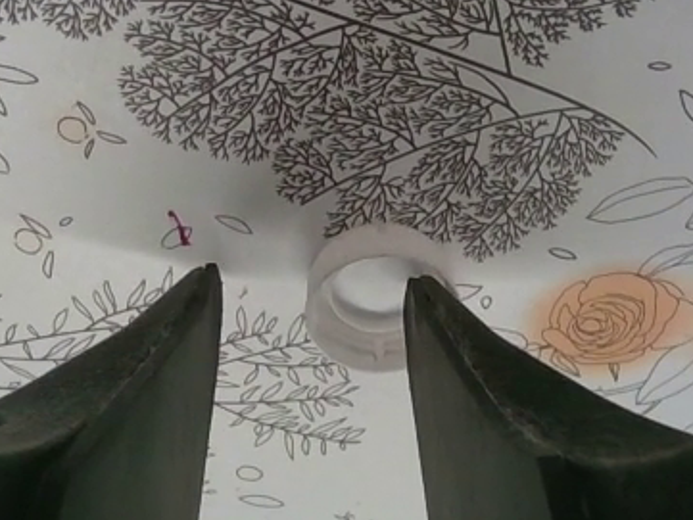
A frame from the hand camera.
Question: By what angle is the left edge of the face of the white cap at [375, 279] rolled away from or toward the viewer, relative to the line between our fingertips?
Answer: toward the viewer by 2°

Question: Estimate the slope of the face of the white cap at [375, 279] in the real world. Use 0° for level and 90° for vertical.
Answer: 2°

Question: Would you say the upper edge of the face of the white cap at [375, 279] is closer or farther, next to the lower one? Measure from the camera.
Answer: closer

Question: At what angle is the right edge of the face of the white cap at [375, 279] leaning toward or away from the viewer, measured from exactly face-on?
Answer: away from the viewer by 6°

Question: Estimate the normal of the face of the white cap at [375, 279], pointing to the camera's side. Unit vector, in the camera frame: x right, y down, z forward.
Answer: [0.06, 0.58, -0.81]

